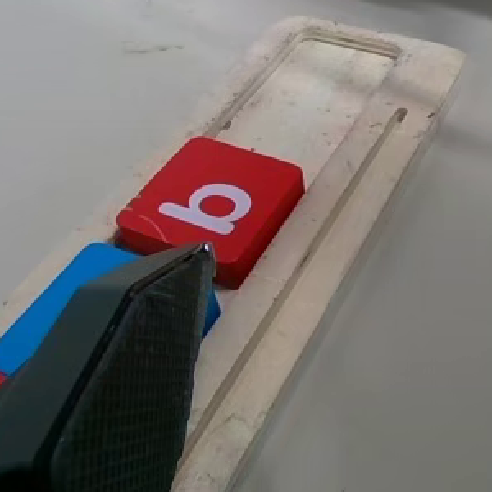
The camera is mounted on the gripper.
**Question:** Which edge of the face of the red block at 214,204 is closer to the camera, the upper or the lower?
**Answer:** lower

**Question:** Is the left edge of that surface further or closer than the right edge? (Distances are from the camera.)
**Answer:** further

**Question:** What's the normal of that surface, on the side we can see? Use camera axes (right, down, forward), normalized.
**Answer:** (-0.16, -0.66, -0.73)

